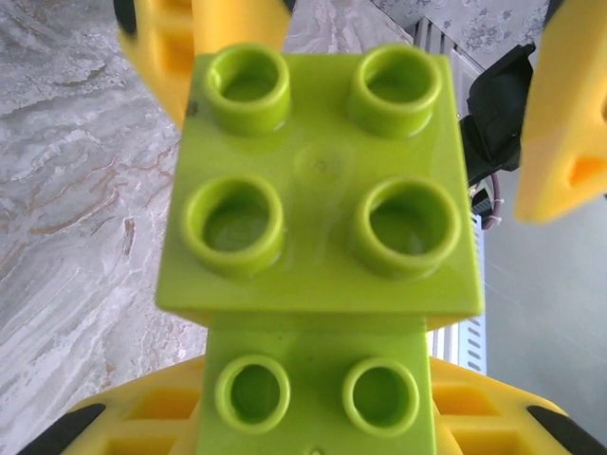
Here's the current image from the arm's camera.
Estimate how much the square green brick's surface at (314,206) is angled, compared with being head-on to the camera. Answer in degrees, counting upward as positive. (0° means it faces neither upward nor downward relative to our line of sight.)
23
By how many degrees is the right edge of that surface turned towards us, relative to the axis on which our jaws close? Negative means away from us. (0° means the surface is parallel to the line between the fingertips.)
-1
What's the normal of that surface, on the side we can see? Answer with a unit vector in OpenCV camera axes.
[-0.02, -0.35, -0.94]
